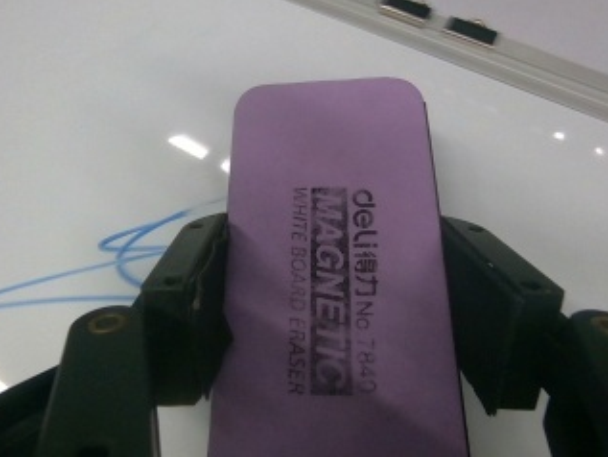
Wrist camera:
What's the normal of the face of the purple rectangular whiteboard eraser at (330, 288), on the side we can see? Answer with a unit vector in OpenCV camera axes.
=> (-0.07, -0.29, -0.95)
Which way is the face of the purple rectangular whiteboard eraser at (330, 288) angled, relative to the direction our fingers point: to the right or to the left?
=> Left.
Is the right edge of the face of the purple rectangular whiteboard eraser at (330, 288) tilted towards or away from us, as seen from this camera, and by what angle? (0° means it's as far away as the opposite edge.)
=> Towards by 1°.
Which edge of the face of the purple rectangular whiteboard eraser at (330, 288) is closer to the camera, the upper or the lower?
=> Lower.
